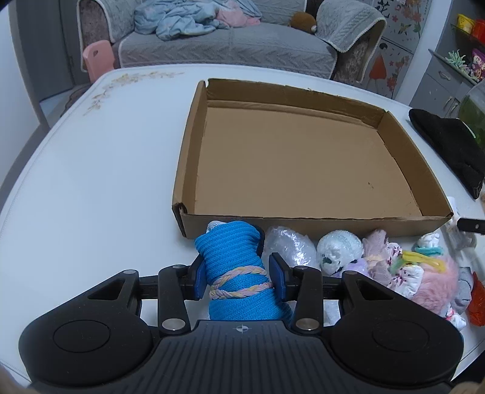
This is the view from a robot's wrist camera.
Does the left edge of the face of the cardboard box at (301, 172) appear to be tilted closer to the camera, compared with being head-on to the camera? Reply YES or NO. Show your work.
Normal (right, down, forward): (0.08, -0.59, -0.80)
Result: YES
